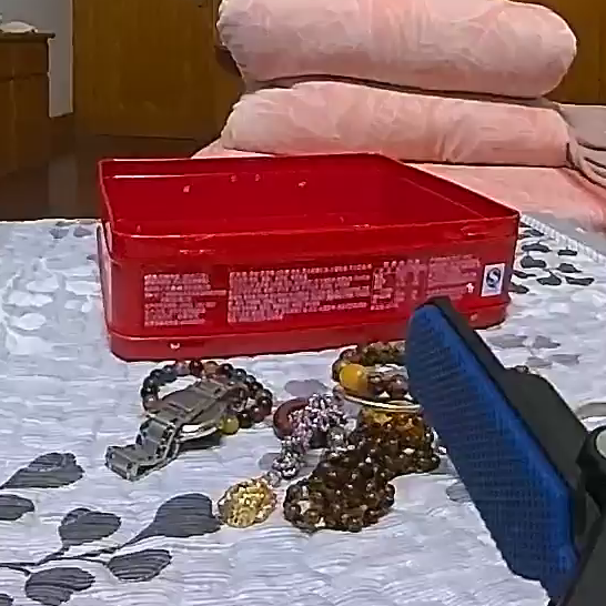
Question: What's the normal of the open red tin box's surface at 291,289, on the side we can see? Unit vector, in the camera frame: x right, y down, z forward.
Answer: (0.31, 0.36, -0.88)

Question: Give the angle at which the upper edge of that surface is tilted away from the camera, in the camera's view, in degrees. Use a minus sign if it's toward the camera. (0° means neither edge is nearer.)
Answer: -21

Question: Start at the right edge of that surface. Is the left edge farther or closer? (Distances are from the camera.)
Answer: closer

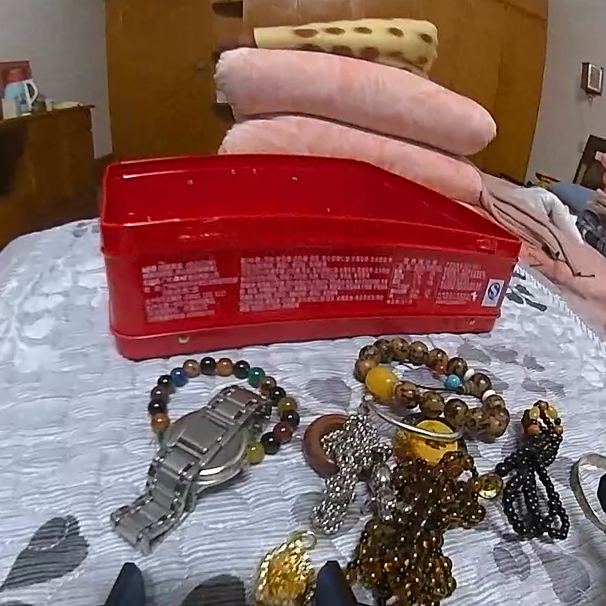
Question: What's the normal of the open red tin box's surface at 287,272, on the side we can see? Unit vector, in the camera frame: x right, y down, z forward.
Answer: (0.36, 0.45, -0.82)

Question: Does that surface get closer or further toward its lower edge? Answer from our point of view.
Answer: further

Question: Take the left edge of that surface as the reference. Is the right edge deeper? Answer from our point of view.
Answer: yep

